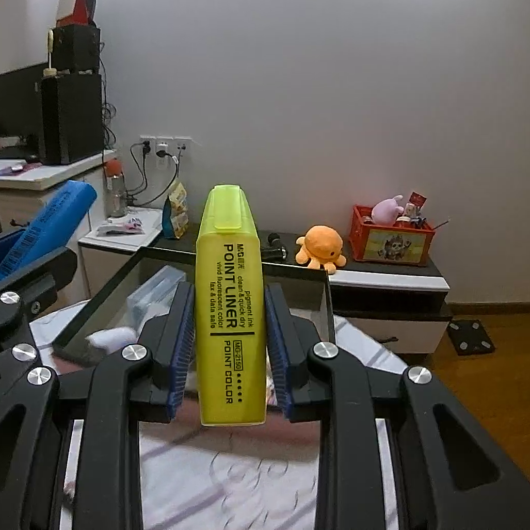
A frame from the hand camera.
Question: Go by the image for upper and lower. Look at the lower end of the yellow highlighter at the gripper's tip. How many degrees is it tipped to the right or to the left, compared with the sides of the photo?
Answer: 1° to the right

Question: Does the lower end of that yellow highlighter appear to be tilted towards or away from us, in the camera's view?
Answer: Towards us

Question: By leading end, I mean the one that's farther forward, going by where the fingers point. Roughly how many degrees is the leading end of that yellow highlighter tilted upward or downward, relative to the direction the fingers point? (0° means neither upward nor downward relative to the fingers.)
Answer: 38° upward

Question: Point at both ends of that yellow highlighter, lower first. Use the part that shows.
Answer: (233, 425) and (227, 185)

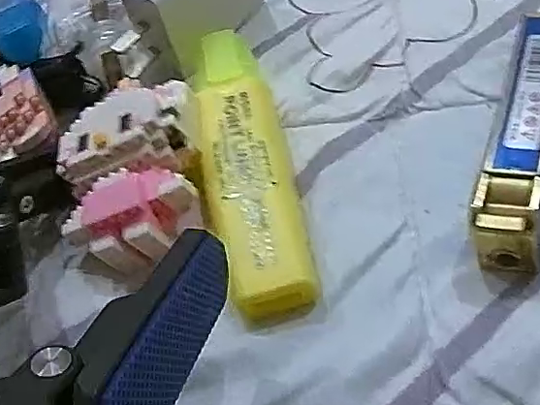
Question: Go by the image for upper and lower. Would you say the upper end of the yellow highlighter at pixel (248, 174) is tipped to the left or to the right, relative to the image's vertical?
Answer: To the left

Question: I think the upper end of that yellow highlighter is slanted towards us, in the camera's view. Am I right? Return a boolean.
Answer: False

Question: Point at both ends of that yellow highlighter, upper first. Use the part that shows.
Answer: (222, 30) and (281, 316)

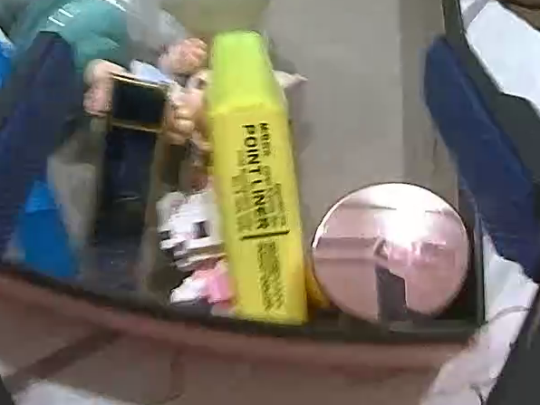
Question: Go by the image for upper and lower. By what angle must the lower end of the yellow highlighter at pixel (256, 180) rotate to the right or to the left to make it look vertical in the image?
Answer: Turn it 8° to the left

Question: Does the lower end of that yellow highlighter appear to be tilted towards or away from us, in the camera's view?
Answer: Towards us

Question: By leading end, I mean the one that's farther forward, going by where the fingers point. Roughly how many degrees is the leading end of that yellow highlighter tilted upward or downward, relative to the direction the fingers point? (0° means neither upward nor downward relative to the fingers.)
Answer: 33° upward

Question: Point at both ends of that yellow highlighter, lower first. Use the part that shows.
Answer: (278, 326) and (235, 31)

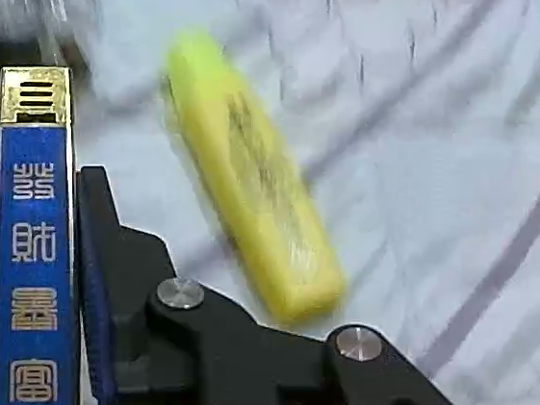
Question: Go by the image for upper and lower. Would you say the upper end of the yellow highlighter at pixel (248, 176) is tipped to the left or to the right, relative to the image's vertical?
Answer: To the left

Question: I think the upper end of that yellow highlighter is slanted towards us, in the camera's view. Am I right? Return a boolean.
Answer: False

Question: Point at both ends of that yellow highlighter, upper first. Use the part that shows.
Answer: (176, 37) and (314, 317)

